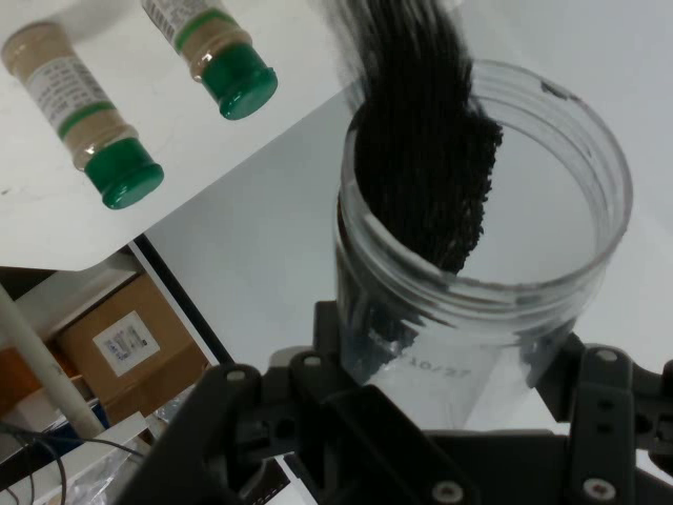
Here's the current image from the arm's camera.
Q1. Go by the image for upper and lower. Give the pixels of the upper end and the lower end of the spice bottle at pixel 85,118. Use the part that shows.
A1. 24,29 and 141,198

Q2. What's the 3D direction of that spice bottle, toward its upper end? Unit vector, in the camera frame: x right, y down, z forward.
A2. [-0.57, -0.82, 0.06]

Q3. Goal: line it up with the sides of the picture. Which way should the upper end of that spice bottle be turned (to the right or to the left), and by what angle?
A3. Turn it 35° right

